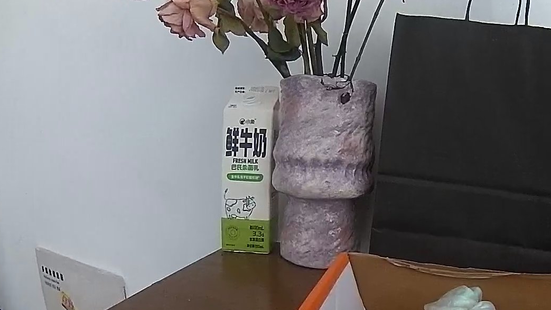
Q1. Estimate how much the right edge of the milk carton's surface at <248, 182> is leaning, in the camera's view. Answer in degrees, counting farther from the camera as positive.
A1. -16

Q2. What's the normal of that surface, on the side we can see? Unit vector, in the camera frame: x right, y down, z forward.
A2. [-0.21, 0.05, -0.98]

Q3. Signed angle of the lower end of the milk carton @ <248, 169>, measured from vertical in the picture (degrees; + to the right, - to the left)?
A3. -1

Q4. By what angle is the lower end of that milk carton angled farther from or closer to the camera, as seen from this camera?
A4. Farther by 5°

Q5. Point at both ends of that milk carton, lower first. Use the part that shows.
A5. <248, 253> and <251, 85>

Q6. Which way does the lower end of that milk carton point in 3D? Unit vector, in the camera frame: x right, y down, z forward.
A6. [-0.03, 1.00, 0.05]

